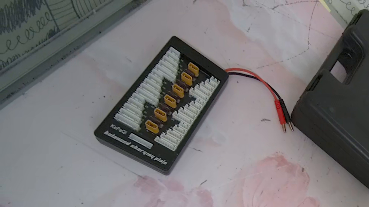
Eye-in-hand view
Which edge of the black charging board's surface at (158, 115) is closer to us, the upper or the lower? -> lower
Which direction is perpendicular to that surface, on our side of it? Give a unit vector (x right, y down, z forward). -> (0.05, -0.48, -0.88)
